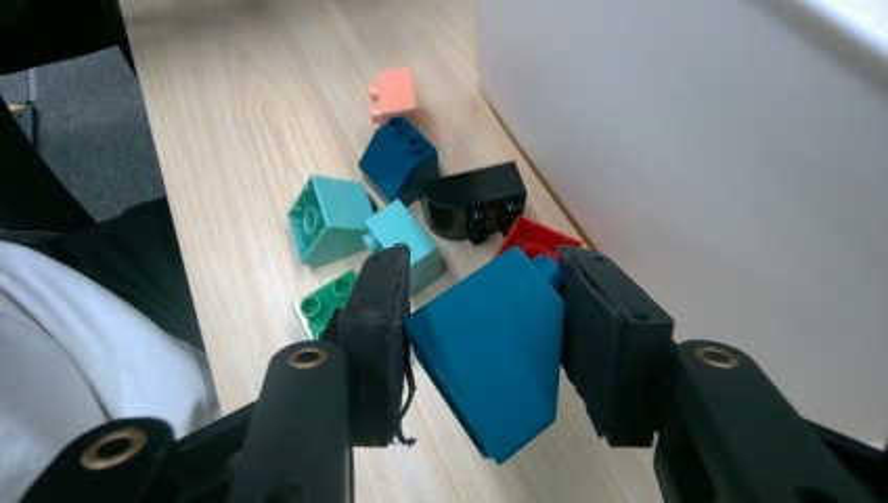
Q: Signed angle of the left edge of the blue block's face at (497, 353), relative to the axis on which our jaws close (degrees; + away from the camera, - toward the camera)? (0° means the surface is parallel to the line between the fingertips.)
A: -6
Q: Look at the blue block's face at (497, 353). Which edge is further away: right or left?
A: right
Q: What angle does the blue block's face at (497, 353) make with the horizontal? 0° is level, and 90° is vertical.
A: 19 degrees
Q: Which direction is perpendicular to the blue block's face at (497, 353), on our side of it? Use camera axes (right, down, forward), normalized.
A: x=0.12, y=-0.19, z=-0.97
